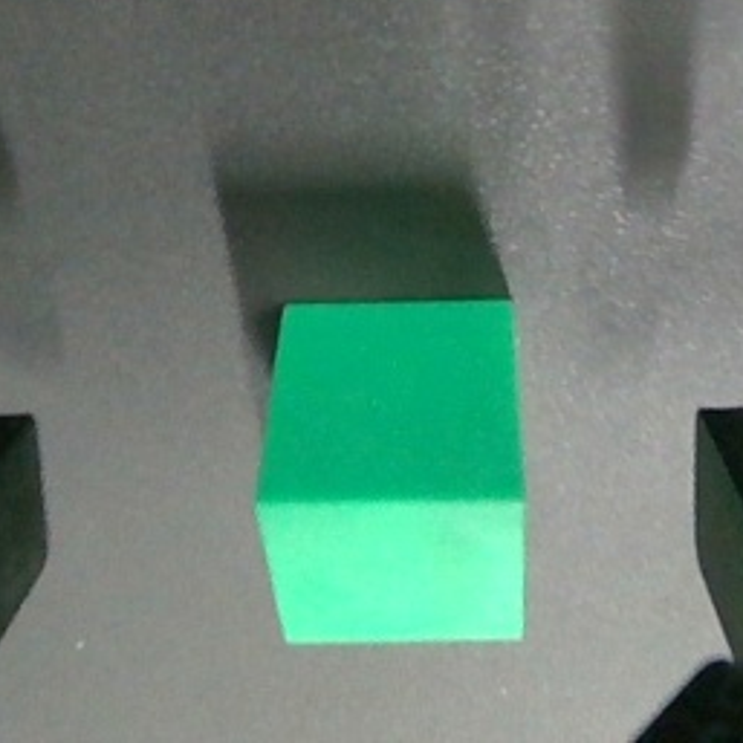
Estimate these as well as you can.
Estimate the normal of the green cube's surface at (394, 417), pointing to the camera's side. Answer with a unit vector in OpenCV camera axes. [-0.07, -0.61, -0.79]
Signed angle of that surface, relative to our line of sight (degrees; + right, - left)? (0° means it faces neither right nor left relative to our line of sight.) -4
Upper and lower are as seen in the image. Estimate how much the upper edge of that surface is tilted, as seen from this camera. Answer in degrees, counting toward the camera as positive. -35
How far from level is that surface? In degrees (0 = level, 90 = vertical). 88°
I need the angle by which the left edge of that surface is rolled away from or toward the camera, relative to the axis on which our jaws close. away by 1°
